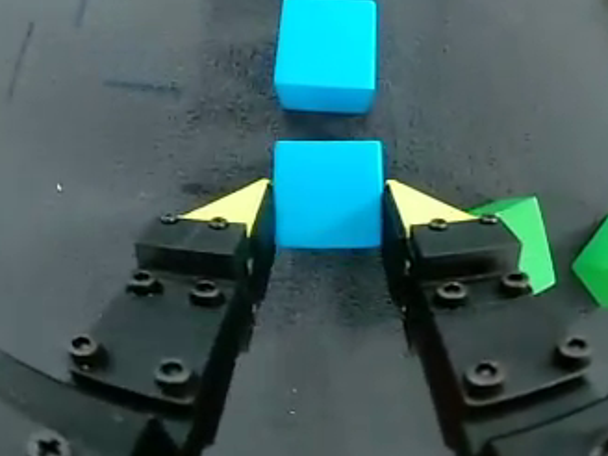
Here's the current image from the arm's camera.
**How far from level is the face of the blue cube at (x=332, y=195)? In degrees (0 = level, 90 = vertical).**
5°

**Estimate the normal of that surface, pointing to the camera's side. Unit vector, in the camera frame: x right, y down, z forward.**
x=-0.02, y=-0.02, z=-1.00

